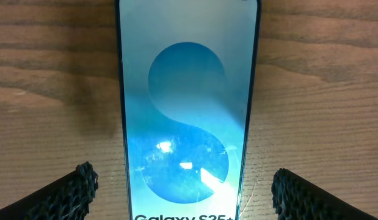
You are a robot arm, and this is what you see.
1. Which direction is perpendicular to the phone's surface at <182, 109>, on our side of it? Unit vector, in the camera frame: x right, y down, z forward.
(0.07, 0.26, -0.96)
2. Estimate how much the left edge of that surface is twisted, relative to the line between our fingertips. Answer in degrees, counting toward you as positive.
3
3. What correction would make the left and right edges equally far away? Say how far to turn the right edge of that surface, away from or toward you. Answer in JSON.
{"turn": "toward", "degrees": 2}
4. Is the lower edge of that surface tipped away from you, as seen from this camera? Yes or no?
Yes
